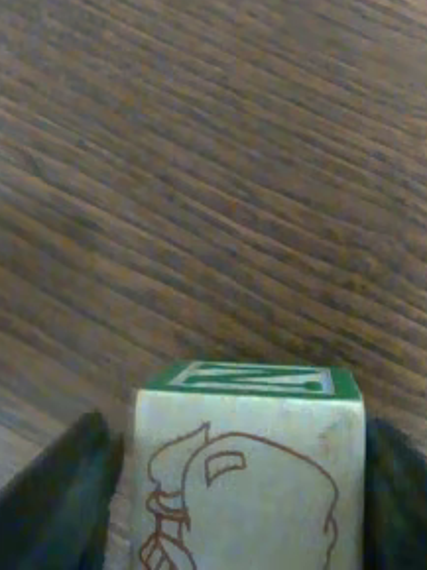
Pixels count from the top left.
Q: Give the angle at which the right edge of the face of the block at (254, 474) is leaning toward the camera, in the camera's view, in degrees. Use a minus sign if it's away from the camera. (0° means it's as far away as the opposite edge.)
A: 0
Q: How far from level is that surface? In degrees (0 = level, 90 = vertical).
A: 3°
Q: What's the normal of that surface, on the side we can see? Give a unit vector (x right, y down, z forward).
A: (-0.07, 0.02, -1.00)
